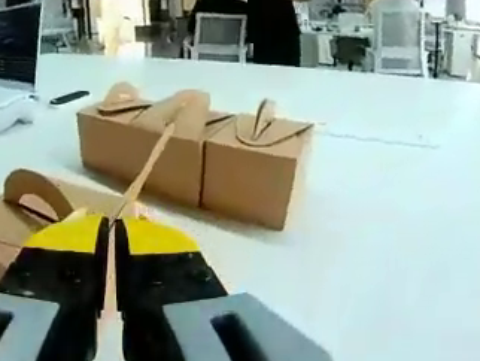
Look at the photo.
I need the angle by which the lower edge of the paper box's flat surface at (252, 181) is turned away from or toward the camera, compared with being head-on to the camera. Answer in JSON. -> {"direction": "away", "degrees": 29}
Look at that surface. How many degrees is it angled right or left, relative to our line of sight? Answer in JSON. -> {"direction": "left", "degrees": 22}
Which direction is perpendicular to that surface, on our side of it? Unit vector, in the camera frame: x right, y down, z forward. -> [-0.36, 0.46, -0.81]
